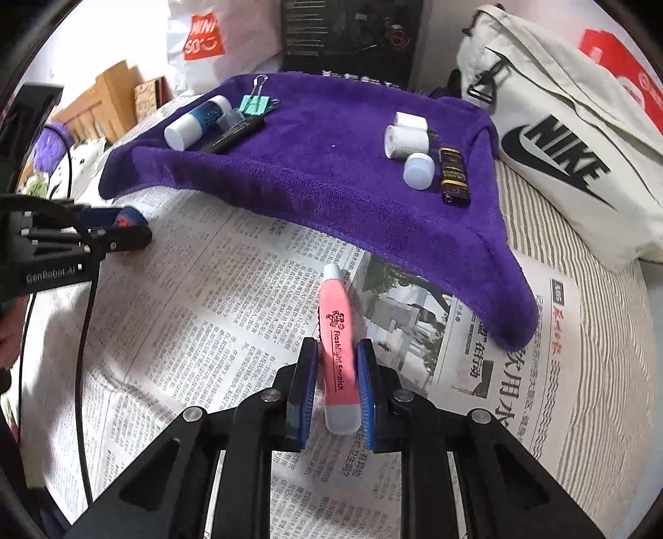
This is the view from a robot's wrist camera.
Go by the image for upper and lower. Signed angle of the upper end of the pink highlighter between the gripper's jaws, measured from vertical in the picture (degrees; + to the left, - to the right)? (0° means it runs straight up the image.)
5
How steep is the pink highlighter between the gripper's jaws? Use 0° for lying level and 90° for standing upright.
1 degree
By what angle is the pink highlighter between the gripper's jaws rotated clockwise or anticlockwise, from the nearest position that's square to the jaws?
anticlockwise by 6 degrees
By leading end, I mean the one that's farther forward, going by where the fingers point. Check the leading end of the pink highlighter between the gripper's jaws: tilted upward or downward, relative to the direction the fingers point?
upward
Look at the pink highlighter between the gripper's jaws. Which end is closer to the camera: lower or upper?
the lower end
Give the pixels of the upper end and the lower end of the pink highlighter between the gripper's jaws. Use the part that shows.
x=330, y=263 and x=345, y=434
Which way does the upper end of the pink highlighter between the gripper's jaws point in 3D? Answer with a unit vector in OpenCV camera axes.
(-0.07, -0.85, 0.52)
